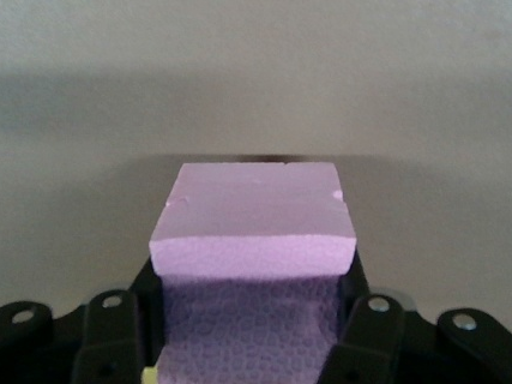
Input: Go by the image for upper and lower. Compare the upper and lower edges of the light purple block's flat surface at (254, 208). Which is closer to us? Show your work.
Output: Normal (right, down, forward): (0.00, -0.91, -0.41)
Result: Lower
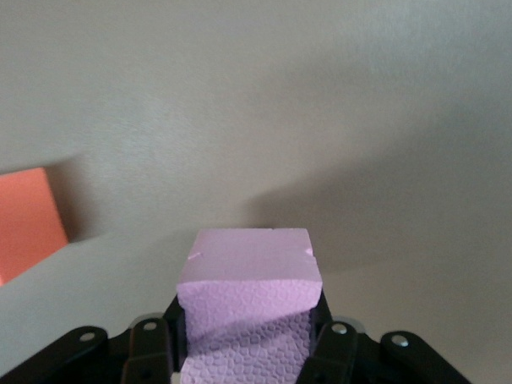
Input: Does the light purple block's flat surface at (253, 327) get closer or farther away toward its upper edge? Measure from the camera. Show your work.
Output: Normal (right, down, forward): (-0.02, 0.17, -0.99)
Result: Closer
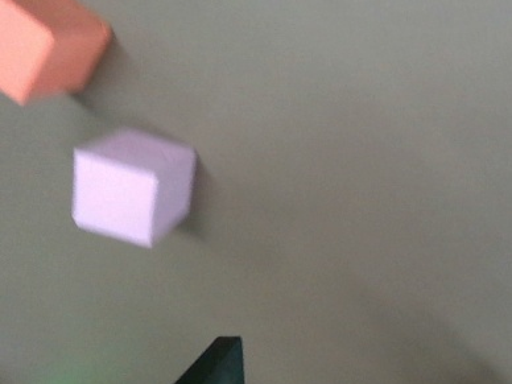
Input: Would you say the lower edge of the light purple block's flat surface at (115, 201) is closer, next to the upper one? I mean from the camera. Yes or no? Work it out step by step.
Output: Normal (right, down, forward): (-0.34, 0.38, -0.86)
Result: No
